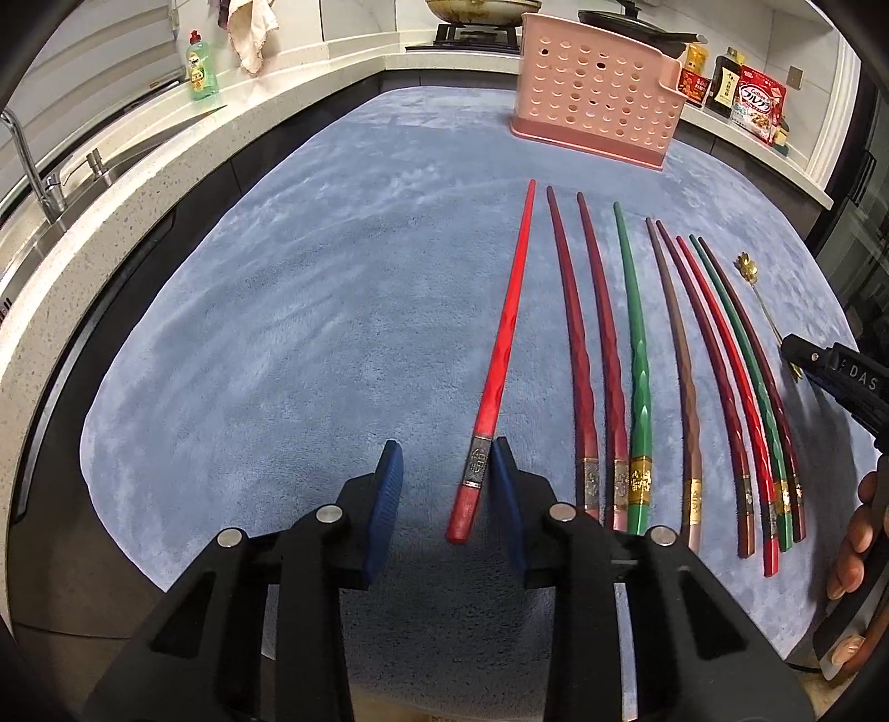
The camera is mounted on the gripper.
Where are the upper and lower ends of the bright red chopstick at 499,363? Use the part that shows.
531,179 and 456,544
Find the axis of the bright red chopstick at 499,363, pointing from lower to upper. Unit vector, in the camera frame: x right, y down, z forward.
x=0.26, y=-0.81, z=0.52
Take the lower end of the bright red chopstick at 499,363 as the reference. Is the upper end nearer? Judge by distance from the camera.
no
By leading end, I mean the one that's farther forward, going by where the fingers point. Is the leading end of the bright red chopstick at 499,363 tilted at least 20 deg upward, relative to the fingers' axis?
yes
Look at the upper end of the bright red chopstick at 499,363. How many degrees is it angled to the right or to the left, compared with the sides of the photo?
right by 12 deg
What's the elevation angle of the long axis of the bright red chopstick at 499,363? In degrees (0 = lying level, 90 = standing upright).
0 deg
